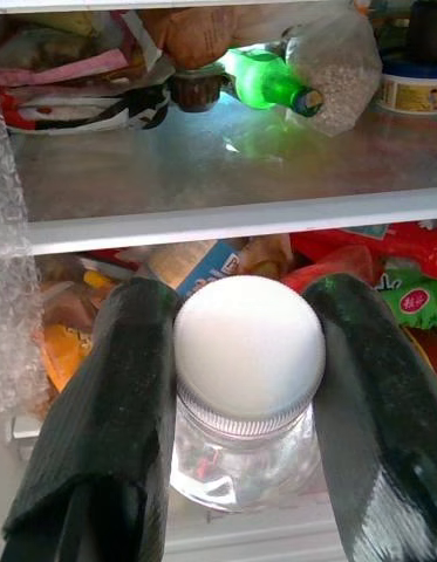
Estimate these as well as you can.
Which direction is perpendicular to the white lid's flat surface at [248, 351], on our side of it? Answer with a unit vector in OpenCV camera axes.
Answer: [0.00, -0.41, -0.91]
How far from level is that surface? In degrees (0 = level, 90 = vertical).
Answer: 29 degrees
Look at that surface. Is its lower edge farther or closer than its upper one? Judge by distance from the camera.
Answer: closer
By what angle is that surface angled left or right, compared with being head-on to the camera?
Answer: right by 4 degrees
